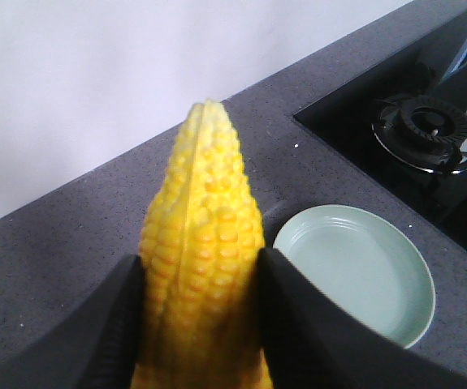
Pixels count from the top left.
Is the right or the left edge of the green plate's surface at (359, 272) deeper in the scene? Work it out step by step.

Normal (right, down, forward): [0.10, -0.56, -0.82]
Result: the right edge

